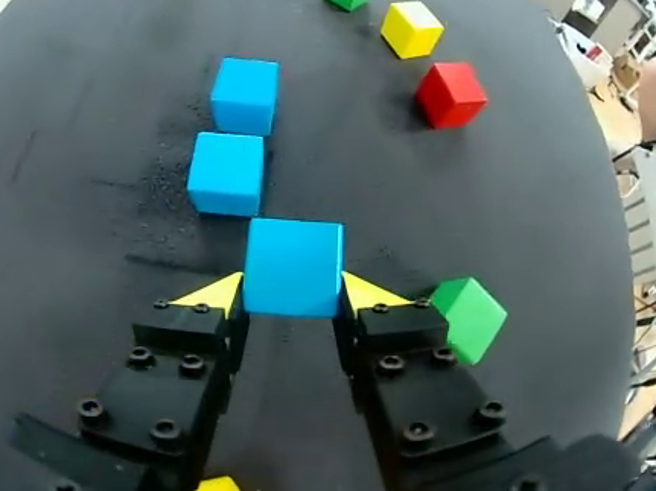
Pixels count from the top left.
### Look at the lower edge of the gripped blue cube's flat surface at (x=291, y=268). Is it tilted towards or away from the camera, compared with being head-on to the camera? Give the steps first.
Normal (right, down, forward): (0.10, -0.23, -0.97)
Result: towards

